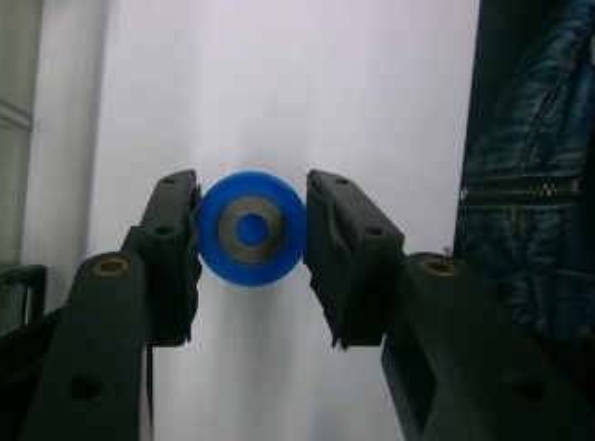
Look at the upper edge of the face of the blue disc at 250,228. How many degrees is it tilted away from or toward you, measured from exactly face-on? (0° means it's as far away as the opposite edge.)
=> toward me by 8 deg
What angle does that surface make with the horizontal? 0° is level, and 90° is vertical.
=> 5 deg
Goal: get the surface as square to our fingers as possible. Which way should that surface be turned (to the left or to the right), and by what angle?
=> turn it to the left by 1 deg
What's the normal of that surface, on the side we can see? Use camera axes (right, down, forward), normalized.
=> (0.19, 0.11, -0.98)
